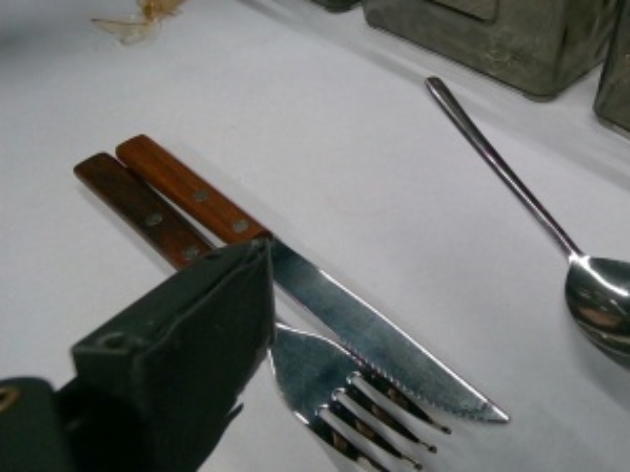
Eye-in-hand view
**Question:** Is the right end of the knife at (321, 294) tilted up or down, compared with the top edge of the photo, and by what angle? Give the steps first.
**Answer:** Ends: right (498, 434); left (126, 138)
Result: down by 38°

